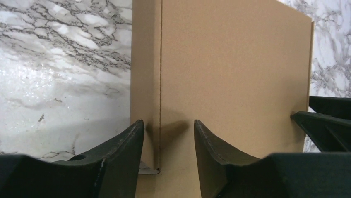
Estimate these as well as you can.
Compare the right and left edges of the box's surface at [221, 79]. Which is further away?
right

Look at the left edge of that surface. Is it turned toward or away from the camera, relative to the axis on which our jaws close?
toward

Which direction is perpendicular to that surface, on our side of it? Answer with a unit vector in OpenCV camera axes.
[0.51, 0.03, -0.86]

